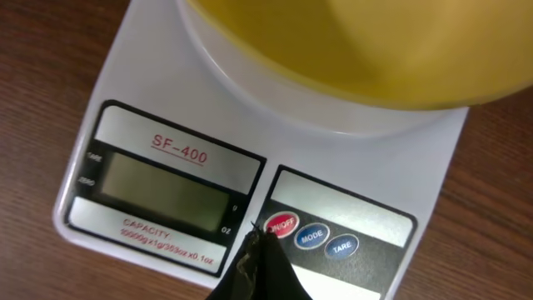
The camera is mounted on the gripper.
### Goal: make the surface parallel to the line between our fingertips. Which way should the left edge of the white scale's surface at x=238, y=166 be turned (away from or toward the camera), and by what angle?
Turn it away from the camera by 4 deg.

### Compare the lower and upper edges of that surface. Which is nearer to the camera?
Upper.

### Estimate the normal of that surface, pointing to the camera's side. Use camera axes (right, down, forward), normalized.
[0.07, 0.09, -0.99]

